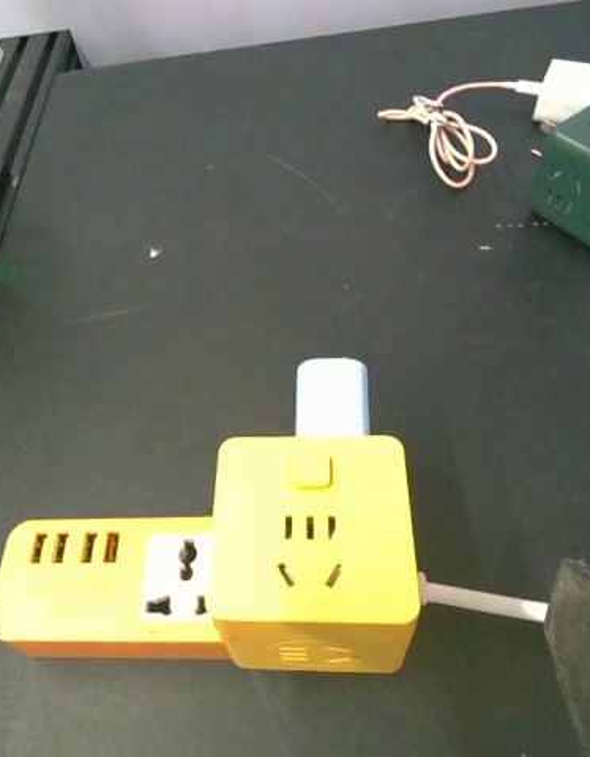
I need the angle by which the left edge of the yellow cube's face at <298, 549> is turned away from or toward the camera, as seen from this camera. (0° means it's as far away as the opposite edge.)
Away by 2°
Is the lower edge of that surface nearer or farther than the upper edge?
Nearer
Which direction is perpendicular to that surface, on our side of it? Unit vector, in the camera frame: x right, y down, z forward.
[-0.05, -0.59, -0.81]
